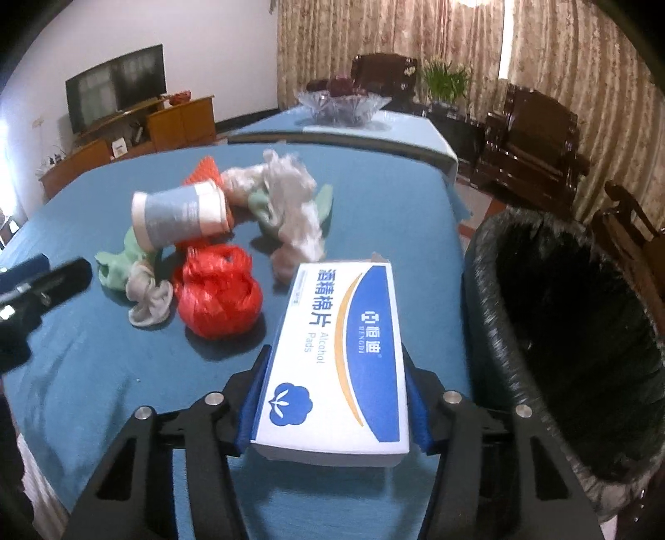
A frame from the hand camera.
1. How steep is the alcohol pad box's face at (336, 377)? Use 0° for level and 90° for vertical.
10 degrees
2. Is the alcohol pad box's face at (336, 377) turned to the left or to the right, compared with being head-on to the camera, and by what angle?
to the left by 5 degrees
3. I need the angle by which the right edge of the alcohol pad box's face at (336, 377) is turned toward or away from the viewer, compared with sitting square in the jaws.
toward the viewer by 5 degrees
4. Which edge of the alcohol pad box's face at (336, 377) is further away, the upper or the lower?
the upper edge
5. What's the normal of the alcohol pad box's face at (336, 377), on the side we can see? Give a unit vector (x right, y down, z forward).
(-0.09, -0.80, -0.60)
